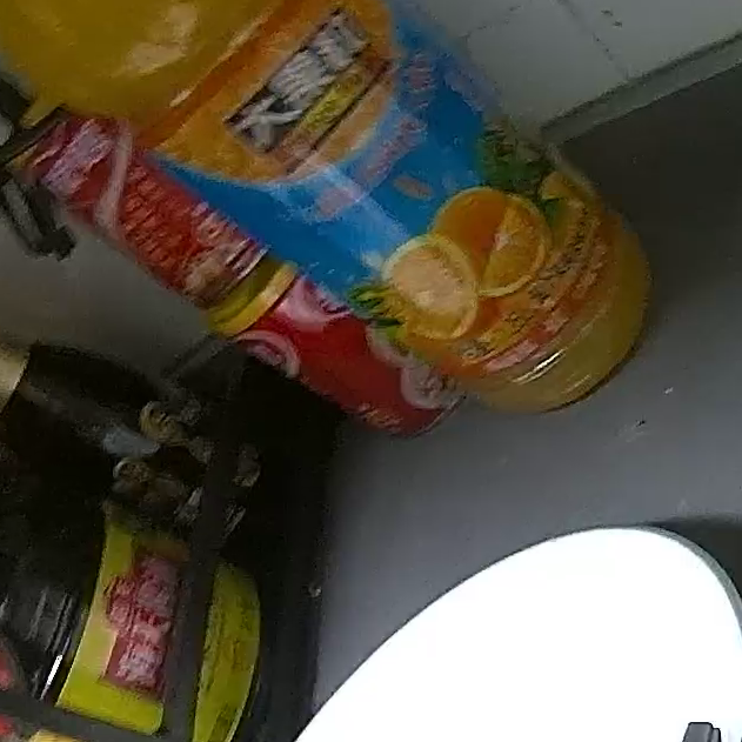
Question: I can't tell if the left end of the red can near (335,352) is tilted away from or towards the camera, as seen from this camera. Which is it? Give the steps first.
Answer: Ends: left (231,277); right (440,427)
Axis, right to left (right, down, forward): x=-0.71, y=-0.50, z=-0.49
Result: Towards

